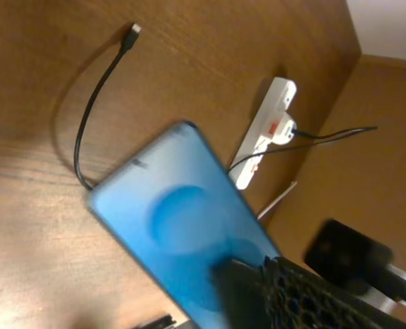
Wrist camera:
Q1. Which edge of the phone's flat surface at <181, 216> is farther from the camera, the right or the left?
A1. Right.

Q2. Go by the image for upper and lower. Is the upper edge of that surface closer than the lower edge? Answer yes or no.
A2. Yes.

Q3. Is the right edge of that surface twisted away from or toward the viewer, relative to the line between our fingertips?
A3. Away.

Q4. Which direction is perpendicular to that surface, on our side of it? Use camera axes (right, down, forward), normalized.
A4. x=0.40, y=0.25, z=-0.88

